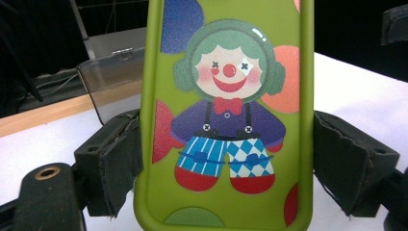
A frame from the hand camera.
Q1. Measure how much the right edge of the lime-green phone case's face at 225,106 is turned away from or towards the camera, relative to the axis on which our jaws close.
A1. Towards by 3 degrees.

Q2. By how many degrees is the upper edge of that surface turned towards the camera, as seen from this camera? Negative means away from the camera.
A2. -7

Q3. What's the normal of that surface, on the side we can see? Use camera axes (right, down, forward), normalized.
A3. [-0.05, -0.07, -1.00]

